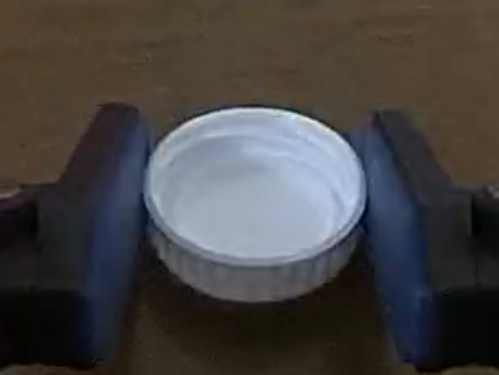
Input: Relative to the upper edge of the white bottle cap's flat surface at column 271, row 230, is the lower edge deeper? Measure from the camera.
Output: no
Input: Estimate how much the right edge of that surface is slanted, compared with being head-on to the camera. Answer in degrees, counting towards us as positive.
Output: 1
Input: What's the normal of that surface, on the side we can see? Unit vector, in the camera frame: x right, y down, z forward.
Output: (-0.02, -0.68, -0.74)
